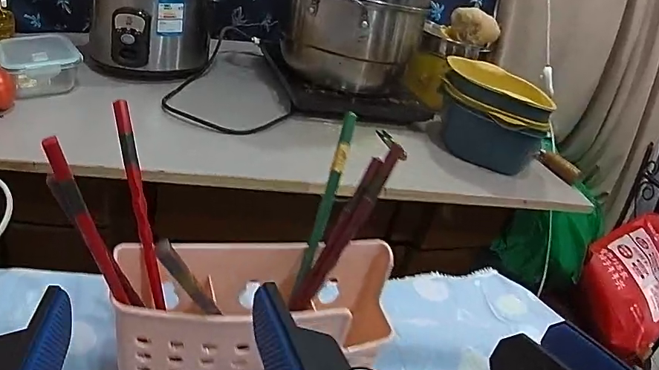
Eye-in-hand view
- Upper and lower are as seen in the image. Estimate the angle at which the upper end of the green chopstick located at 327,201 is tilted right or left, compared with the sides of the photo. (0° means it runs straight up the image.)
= 17 deg right
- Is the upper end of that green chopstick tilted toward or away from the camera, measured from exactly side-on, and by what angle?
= 3 deg toward
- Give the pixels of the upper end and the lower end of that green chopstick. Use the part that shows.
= 352,112 and 297,289
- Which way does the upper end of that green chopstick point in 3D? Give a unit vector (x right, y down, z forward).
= [0.29, -0.96, -0.01]
